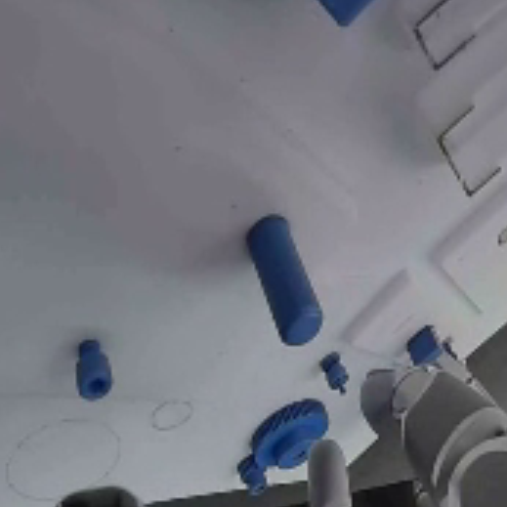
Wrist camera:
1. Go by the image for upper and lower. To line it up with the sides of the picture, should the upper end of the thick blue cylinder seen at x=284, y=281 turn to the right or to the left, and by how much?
turn it right by 21°
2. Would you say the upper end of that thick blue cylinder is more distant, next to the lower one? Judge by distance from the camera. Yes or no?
yes
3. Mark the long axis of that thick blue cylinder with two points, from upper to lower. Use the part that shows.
x=261, y=220 and x=307, y=340
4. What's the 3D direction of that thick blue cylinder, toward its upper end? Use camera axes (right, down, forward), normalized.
(-0.30, -0.68, 0.67)
